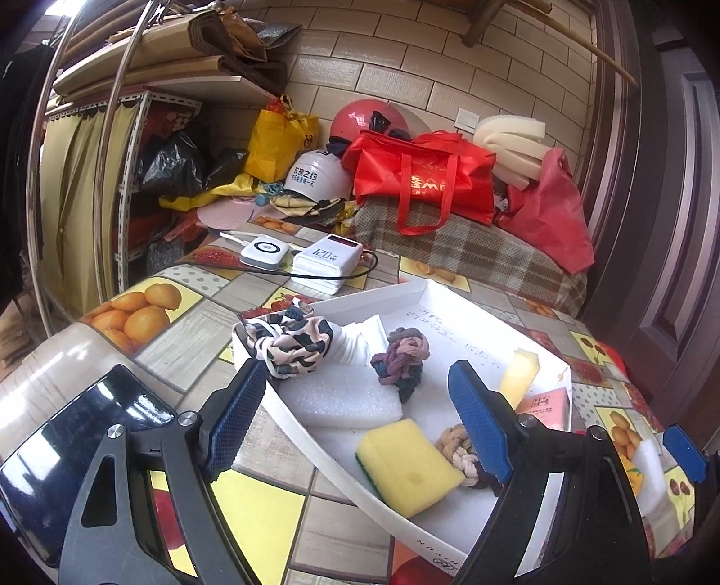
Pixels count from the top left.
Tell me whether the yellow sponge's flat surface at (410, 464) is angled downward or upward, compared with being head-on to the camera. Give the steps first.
Normal (right, down, forward): (0.26, -0.86, -0.44)
Result: upward
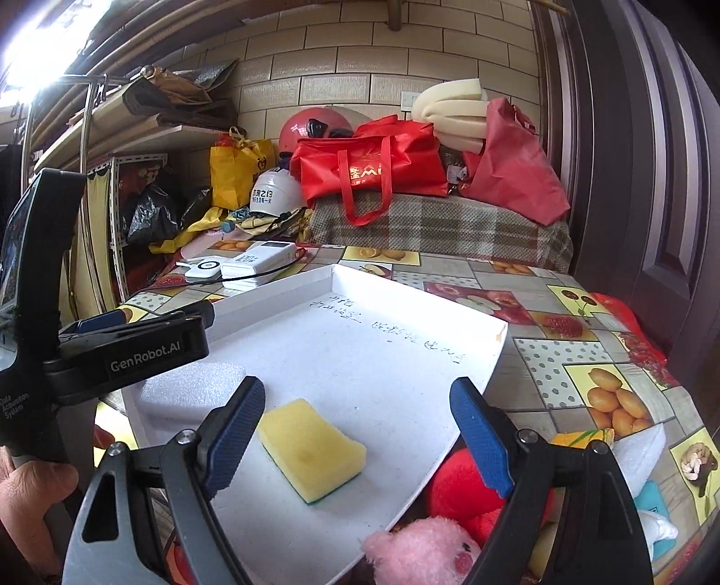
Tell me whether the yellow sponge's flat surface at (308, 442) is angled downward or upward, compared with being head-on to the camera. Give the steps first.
Normal (right, down, forward): (0.04, -0.90, -0.43)
Result: upward
